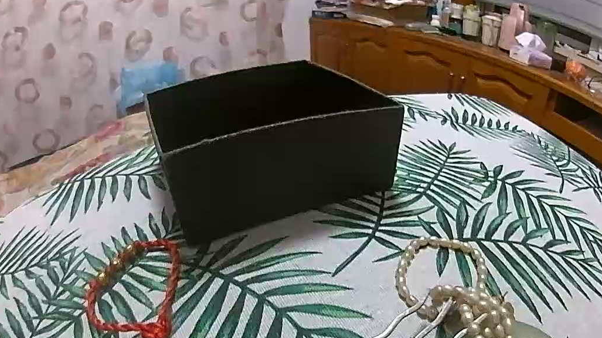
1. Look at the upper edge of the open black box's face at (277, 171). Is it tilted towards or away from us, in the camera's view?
towards
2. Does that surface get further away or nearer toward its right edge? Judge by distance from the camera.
further away
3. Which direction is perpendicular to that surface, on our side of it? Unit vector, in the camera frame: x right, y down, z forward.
(0.42, 0.46, -0.78)
